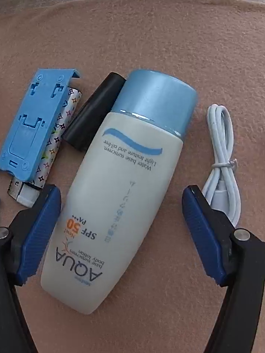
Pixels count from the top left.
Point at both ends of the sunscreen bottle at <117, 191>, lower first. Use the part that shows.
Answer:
<61, 304> and <169, 75>
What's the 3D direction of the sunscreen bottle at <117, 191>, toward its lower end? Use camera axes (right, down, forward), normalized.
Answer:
[-0.41, 0.91, 0.00]
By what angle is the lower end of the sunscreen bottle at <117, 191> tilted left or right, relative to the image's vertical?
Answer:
25 degrees left
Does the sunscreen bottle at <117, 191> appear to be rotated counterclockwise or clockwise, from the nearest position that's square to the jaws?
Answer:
clockwise
